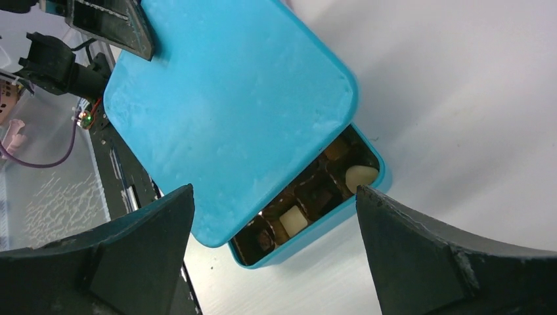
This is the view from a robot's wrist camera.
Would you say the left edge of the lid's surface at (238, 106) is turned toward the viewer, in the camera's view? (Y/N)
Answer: N
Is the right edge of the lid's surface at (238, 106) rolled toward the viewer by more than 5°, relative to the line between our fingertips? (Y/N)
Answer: Y
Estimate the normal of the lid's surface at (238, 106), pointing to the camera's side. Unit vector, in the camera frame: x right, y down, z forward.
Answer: [-0.48, 0.11, -0.87]
